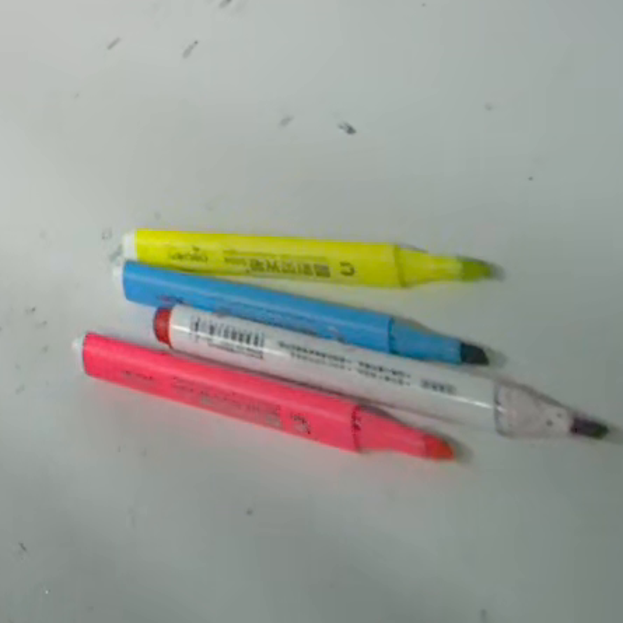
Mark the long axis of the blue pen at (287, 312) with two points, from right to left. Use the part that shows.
(487, 356) and (118, 274)
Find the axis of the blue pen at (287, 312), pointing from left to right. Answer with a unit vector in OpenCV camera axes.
(0.96, 0.12, -0.24)
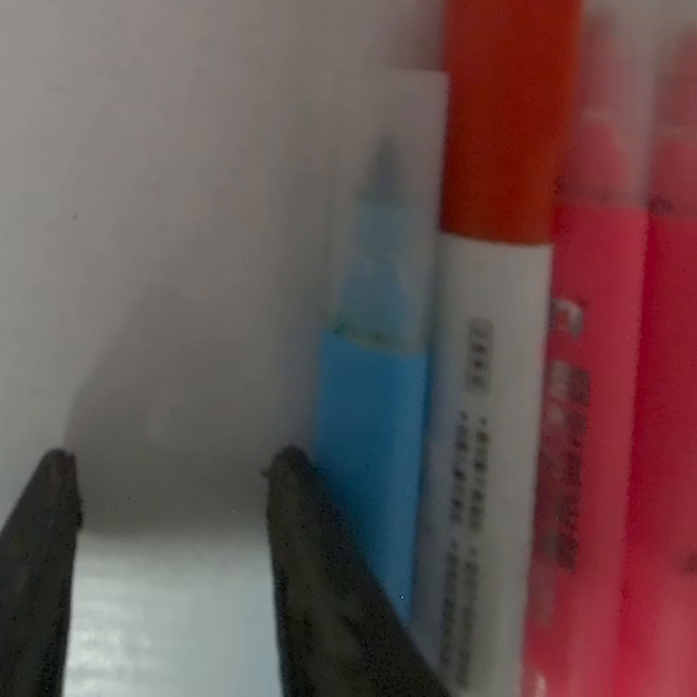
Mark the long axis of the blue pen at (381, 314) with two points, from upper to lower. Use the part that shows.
(398, 70) and (360, 604)
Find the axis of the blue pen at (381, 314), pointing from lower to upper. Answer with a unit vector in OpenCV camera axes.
(0.12, -0.96, -0.25)
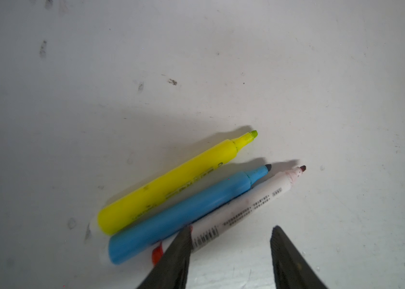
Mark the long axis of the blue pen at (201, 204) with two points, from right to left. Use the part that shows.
(271, 166) and (107, 255)
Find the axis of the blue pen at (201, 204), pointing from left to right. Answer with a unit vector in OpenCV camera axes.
(0.91, -0.35, 0.19)
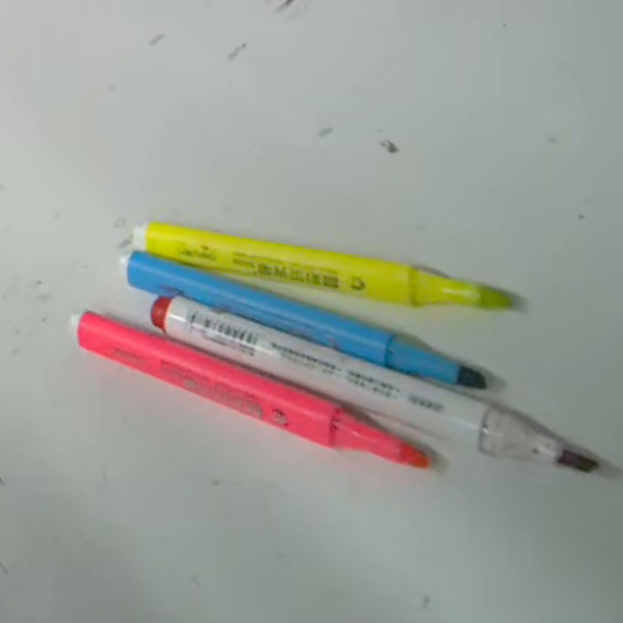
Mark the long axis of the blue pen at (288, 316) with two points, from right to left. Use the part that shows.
(487, 382) and (125, 261)
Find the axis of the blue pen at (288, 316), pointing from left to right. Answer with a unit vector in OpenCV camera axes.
(0.93, 0.26, -0.25)
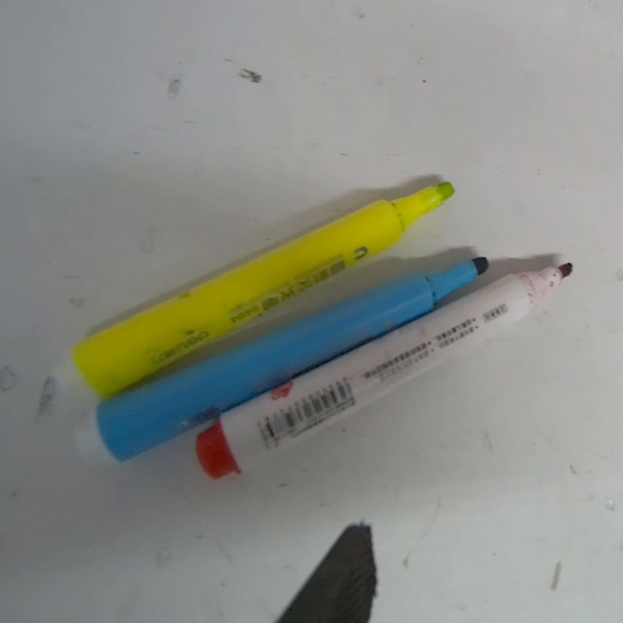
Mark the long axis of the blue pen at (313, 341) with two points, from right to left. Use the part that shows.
(488, 263) and (79, 445)
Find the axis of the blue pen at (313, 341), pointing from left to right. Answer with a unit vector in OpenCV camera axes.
(0.92, -0.37, 0.10)
